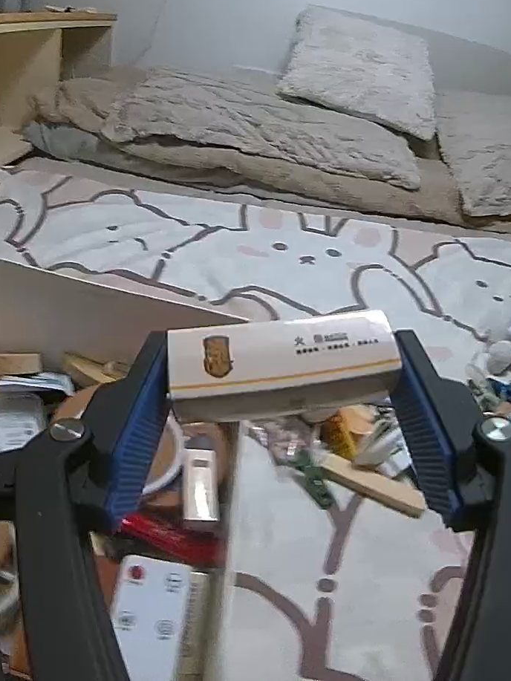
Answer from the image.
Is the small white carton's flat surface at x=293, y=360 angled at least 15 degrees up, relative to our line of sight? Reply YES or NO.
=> YES
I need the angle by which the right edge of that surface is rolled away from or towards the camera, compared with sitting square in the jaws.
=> 4 degrees towards the camera.
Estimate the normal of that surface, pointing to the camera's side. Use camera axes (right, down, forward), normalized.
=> x=-0.10, y=-0.54, z=-0.84
